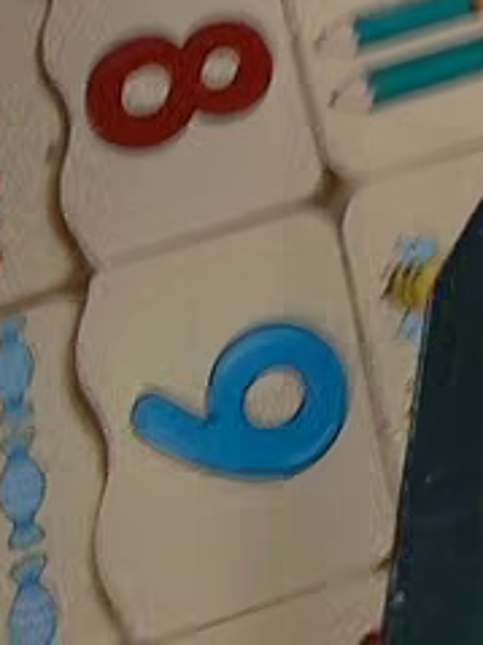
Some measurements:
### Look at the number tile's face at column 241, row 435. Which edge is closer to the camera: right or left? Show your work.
Normal (right, down, forward): x=-0.29, y=-0.17, z=-0.94
Result: right

